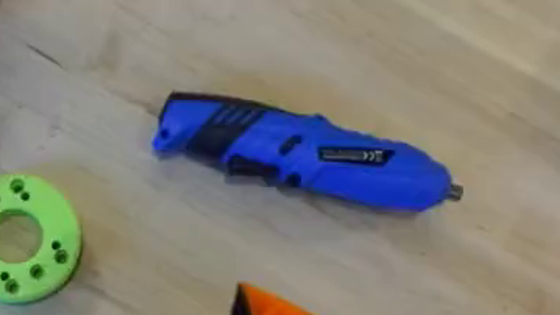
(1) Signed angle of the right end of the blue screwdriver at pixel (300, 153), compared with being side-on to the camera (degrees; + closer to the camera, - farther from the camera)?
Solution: -13
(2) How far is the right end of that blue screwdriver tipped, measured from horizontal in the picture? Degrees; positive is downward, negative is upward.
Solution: 14
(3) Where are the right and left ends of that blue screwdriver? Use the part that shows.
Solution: (462, 194) and (160, 117)
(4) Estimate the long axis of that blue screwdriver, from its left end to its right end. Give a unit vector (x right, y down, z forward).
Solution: [0.94, 0.28, 0.19]
